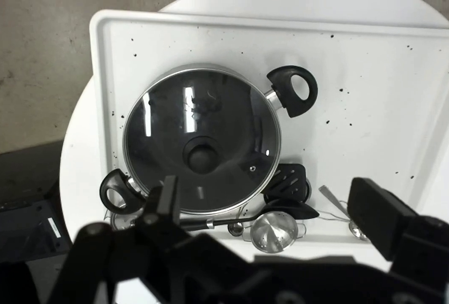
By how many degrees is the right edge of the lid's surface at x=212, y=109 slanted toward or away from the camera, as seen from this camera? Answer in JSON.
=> {"direction": "away", "degrees": 4}
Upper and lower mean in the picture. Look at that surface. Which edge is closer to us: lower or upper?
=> Upper
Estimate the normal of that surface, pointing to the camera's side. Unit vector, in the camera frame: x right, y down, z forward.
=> [0.11, 0.37, -0.92]
